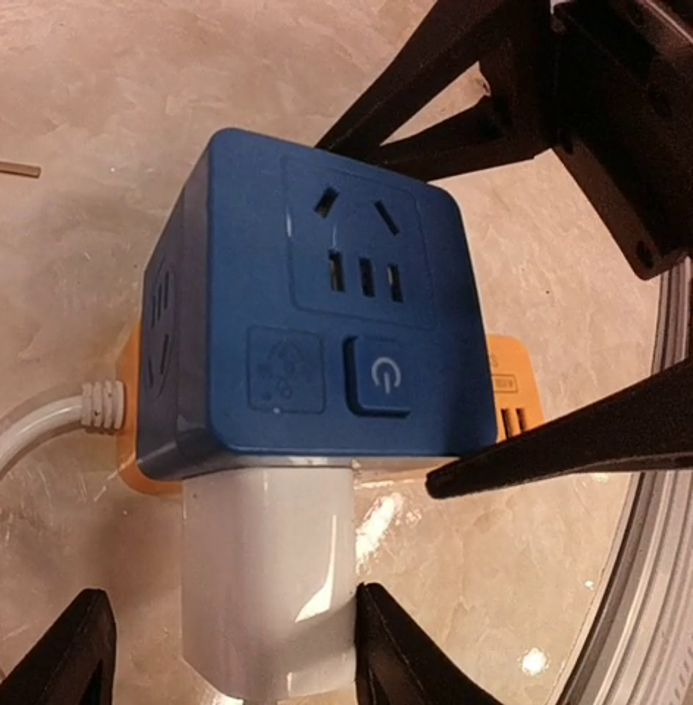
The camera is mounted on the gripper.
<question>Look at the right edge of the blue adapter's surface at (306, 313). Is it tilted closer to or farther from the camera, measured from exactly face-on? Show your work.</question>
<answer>Normal (right, down, forward): x=0.51, y=-0.28, z=-0.81
Result: Farther</answer>
